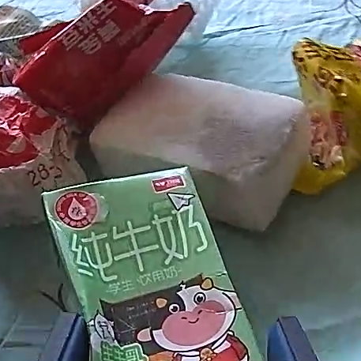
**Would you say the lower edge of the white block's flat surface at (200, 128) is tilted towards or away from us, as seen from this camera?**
Towards

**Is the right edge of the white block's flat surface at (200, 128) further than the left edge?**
No

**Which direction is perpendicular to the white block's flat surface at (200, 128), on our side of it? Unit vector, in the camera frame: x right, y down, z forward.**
x=-0.23, y=-0.66, z=-0.72

